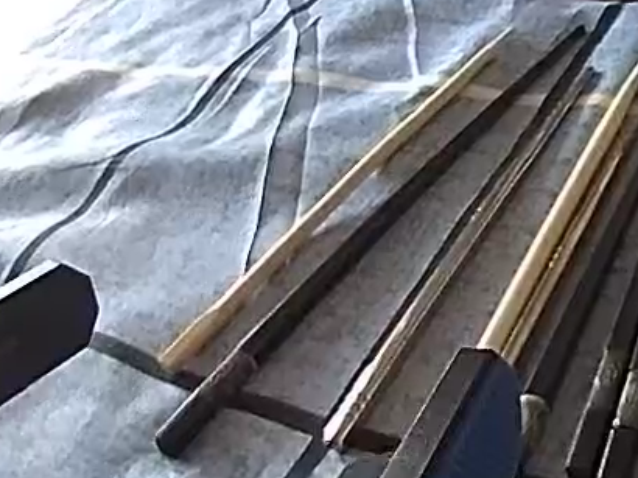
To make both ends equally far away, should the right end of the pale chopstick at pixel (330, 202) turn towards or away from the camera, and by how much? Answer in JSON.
{"turn": "towards", "degrees": 31}
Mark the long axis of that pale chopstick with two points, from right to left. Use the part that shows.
(502, 38) and (167, 372)
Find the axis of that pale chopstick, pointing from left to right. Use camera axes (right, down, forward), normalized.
(0.63, -0.63, 0.45)
